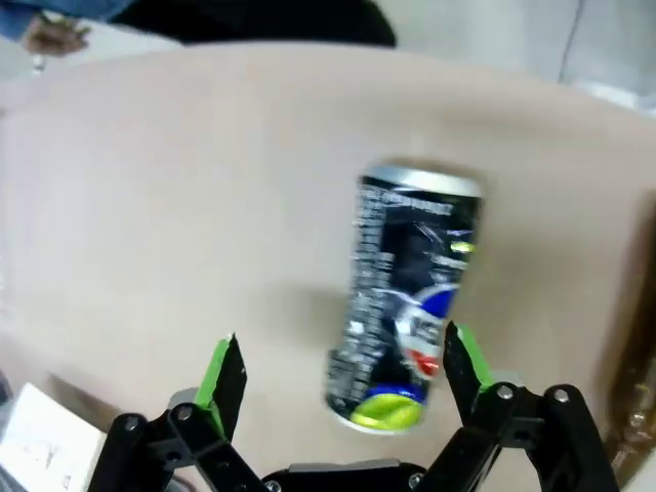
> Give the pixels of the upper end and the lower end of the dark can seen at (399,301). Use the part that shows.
(420,169) and (372,432)
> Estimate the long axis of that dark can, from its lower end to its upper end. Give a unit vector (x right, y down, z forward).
x=0.11, y=-0.97, z=-0.21
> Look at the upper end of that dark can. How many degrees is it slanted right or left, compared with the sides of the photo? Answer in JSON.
{"direction": "right", "degrees": 10}
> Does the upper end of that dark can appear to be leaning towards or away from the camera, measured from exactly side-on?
Towards
